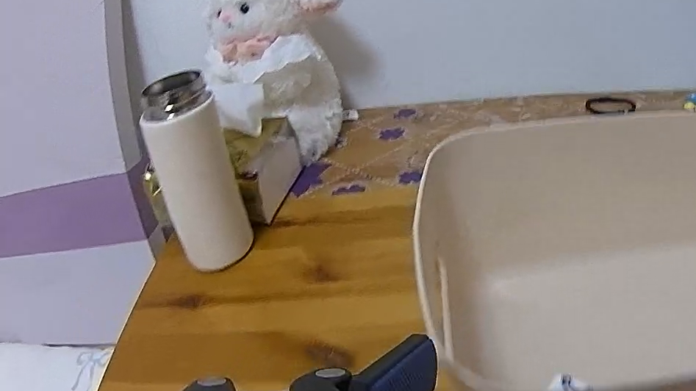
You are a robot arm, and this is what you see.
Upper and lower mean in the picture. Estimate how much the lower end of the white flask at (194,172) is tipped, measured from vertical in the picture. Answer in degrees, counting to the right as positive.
16

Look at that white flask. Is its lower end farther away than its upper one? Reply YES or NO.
YES

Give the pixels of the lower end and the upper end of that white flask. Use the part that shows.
(226,266) and (170,75)

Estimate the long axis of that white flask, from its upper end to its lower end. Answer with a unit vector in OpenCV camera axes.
(0.17, 0.84, 0.51)

